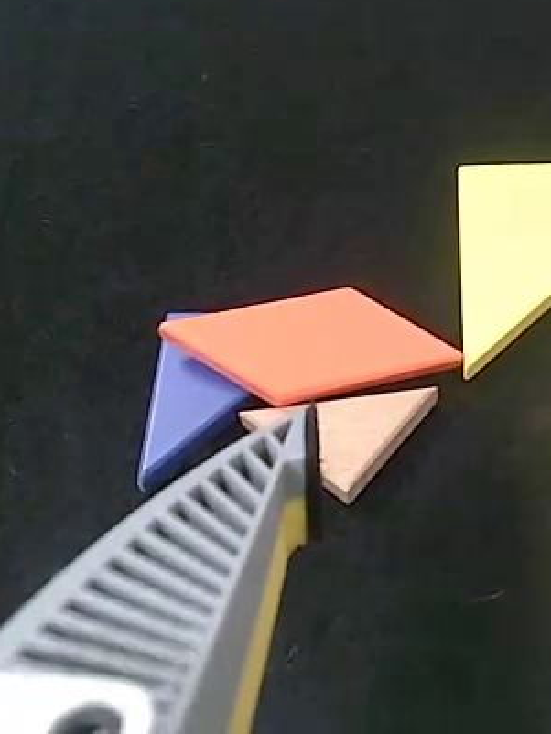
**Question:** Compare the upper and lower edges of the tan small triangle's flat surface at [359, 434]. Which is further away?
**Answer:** The upper edge

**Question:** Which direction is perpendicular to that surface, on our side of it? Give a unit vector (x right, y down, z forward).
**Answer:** [-0.13, -0.47, -0.87]

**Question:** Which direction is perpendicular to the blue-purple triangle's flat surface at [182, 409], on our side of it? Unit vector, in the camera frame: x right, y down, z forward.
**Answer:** [-0.18, -0.45, -0.88]

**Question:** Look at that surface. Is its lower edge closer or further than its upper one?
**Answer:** Closer

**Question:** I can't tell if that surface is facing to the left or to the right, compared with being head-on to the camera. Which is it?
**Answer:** To the left

